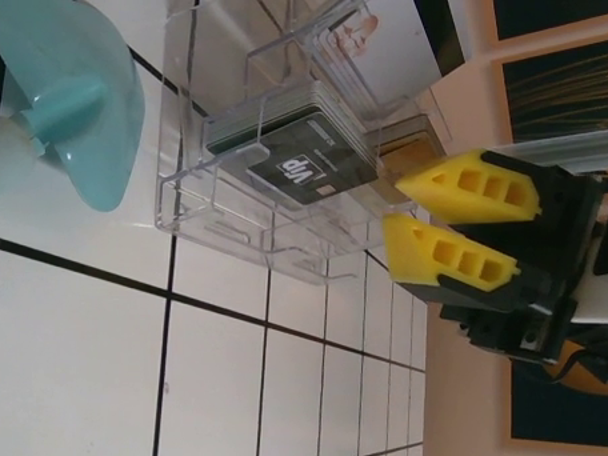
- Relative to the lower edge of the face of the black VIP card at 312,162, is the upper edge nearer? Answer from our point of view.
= yes
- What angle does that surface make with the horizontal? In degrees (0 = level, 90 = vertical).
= 75°
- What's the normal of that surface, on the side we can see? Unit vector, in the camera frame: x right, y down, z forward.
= x=0.20, y=0.91, z=-0.36
